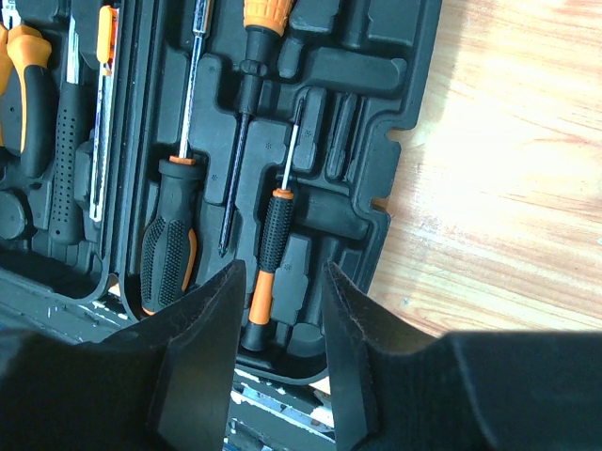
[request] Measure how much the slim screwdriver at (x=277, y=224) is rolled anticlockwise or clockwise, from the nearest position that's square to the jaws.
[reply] clockwise by 14 degrees
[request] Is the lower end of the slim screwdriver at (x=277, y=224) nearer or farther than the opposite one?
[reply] farther
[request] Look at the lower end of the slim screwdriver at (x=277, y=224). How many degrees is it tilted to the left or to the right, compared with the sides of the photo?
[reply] to the left by 11 degrees
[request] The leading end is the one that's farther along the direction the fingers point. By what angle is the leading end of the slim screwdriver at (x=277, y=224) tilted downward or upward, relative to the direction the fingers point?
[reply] upward by 53 degrees
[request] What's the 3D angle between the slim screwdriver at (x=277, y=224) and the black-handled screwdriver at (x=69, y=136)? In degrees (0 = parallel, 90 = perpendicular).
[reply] 0 degrees
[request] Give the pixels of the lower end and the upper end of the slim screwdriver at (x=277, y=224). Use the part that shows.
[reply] (x=252, y=350) and (x=301, y=99)
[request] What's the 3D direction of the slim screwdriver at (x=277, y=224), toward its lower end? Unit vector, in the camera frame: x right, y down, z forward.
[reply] x=-0.20, y=0.96, z=0.21
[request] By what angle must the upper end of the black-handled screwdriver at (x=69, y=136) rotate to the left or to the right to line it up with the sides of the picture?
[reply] turn it to the left by 4 degrees
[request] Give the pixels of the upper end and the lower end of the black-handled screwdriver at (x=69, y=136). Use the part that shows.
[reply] (x=78, y=18) and (x=61, y=244)
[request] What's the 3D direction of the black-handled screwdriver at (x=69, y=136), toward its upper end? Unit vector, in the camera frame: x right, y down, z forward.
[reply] x=0.21, y=-0.96, z=-0.21
